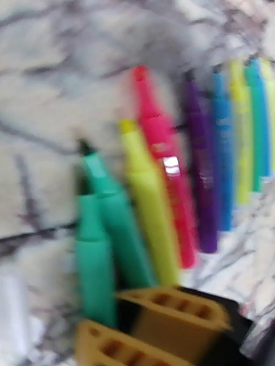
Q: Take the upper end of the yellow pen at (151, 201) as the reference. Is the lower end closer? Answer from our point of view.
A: no
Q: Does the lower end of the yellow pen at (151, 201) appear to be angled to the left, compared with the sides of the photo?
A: no
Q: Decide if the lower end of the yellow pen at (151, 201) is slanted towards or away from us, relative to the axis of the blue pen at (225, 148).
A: away
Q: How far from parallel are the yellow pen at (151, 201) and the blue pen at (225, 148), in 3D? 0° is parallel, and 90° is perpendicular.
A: 24 degrees
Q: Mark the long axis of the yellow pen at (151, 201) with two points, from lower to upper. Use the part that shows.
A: (170, 285) and (125, 119)
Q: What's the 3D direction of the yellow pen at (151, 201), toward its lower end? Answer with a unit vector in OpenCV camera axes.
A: [0.26, 0.90, 0.35]
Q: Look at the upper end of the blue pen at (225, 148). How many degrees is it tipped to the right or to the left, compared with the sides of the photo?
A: 3 degrees left
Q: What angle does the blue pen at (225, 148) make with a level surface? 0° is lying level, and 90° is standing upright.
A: 2 degrees
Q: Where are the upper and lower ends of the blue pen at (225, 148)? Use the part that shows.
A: (216, 66) and (224, 230)
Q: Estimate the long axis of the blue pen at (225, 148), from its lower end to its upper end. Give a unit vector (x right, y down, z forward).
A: [0.00, -1.00, -0.05]
